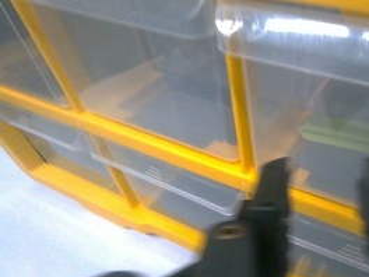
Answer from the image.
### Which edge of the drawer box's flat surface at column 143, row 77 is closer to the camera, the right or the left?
the right edge

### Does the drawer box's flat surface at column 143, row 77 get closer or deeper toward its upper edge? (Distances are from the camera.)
closer

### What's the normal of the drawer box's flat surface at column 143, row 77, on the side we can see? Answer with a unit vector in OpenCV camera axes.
[-0.63, 0.55, -0.55]

